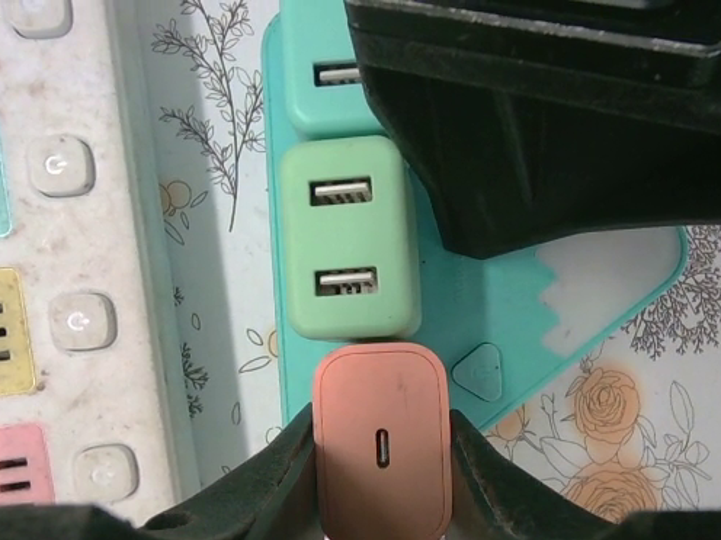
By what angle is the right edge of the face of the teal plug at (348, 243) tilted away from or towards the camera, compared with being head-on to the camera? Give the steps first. Normal (right, down, forward): [-0.05, -0.09, -0.99]
Result: 4 deg towards the camera
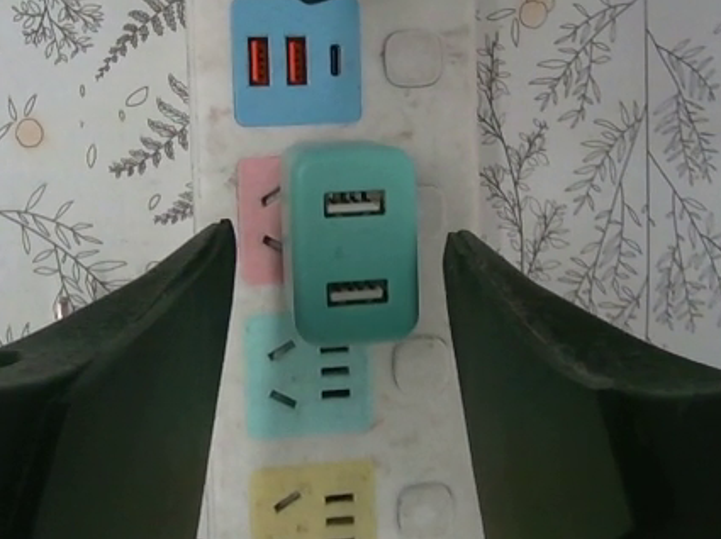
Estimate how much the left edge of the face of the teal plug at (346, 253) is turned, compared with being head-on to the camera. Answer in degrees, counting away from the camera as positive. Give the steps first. Normal (right, down, forward): [0.15, 0.19, -0.97]
Result: -7
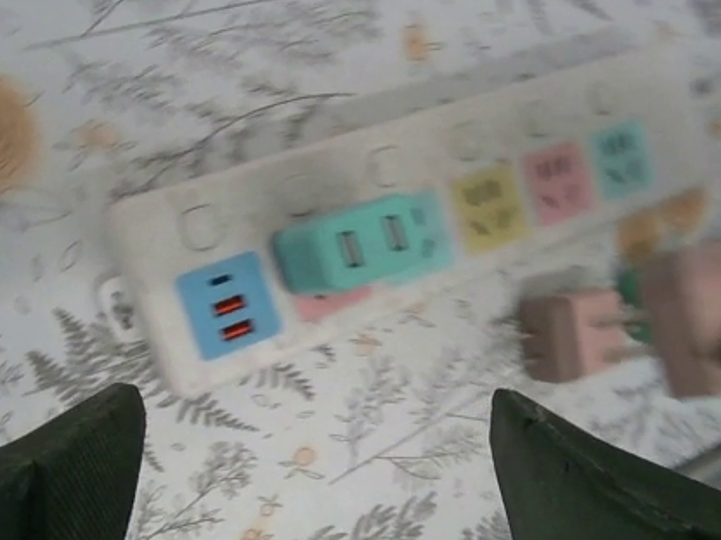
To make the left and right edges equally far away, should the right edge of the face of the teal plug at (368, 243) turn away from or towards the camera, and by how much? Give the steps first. Normal (right, down, forward): [0.46, -0.03, -0.89]
Result: Turn it 28 deg towards the camera
